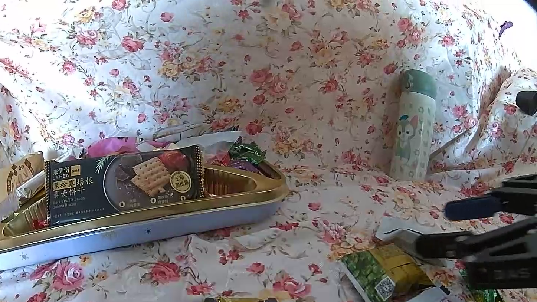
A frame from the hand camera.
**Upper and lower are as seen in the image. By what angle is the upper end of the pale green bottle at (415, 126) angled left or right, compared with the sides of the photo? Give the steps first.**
Ends: upper (418, 69); lower (407, 183)
Result: Right by 6°.

